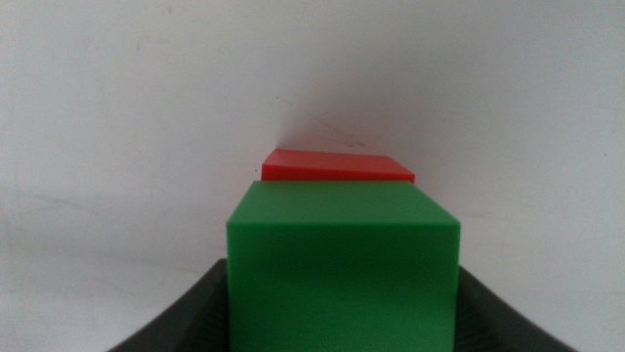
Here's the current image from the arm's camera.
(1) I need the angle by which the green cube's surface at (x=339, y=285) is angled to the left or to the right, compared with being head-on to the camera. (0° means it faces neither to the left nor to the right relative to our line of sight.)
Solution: 5 deg right
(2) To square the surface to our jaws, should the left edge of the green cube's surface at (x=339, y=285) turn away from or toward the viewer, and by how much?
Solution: turn it 2 deg away from the viewer
